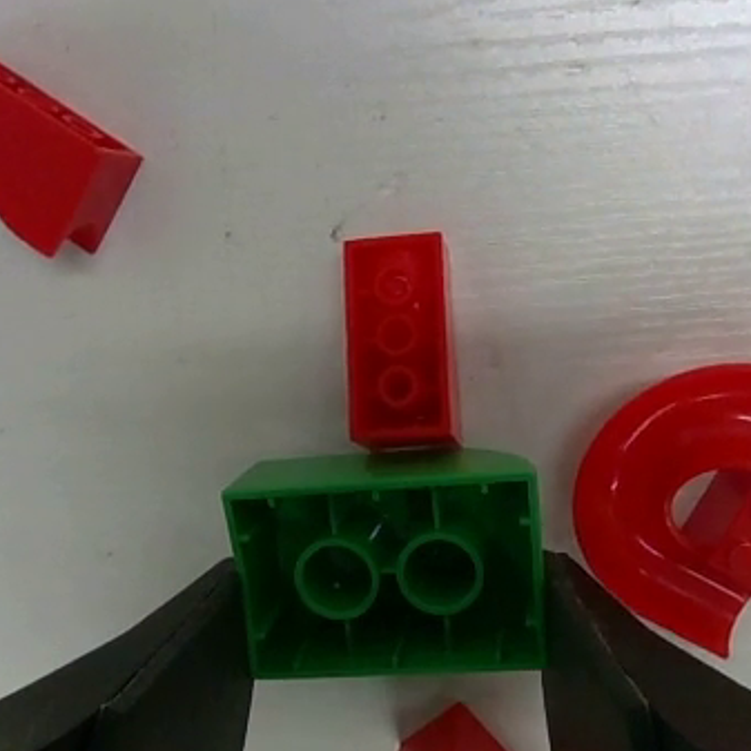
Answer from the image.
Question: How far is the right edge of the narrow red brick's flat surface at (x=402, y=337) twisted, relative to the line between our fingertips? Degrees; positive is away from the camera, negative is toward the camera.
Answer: -5

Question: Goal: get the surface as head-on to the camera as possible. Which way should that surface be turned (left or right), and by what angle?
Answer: Turn it right by 7°

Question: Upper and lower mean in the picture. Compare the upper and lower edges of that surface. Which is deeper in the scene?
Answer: Upper

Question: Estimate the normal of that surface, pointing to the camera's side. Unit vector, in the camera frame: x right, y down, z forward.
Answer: (-0.15, -0.11, -0.98)

